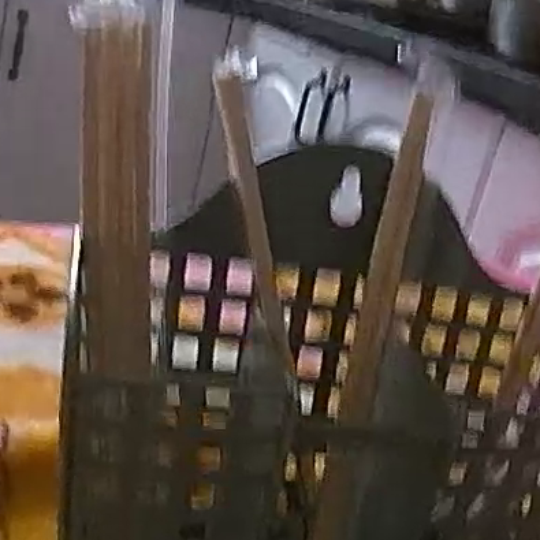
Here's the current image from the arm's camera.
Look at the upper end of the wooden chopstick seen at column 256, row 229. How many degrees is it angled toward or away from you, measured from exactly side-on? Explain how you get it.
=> Ends: upper column 224, row 68; lower column 290, row 391
Axis, lower to upper (right, down, forward): x=-0.20, y=-0.97, z=-0.09
Result: 2° toward
